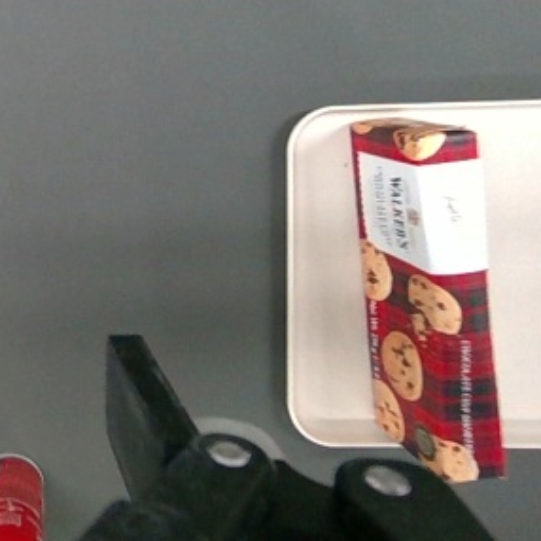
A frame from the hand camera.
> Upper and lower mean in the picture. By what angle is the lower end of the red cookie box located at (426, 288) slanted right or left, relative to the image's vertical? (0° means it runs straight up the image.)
5 degrees right
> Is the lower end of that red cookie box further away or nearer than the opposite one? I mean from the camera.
further away
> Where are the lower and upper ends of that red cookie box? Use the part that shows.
(442, 478) and (413, 116)
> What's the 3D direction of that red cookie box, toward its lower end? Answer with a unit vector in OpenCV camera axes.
(0.04, 0.96, 0.29)
